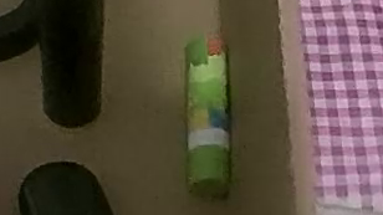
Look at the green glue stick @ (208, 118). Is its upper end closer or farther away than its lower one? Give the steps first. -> Ends: upper (205, 38); lower (211, 198)
Axis, lower to upper (right, down, forward): x=-0.03, y=-0.81, z=0.59
Result: farther away
